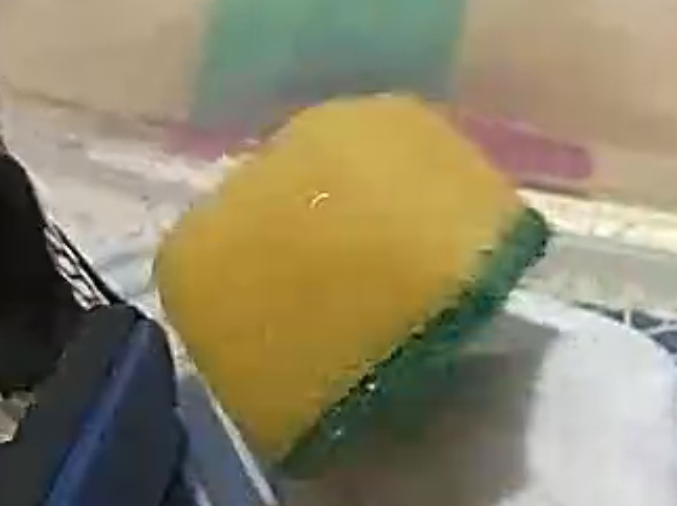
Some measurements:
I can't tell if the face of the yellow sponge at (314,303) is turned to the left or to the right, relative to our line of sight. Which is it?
Left

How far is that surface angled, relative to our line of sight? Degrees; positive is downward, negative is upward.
-19

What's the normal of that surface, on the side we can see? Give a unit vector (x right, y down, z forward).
x=-0.40, y=-0.32, z=-0.86

